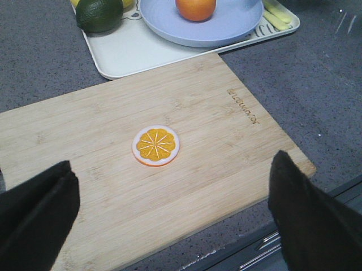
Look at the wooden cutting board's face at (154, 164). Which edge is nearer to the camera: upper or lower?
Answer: the lower edge
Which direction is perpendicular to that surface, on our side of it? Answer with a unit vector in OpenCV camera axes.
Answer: (0.03, -0.58, -0.81)
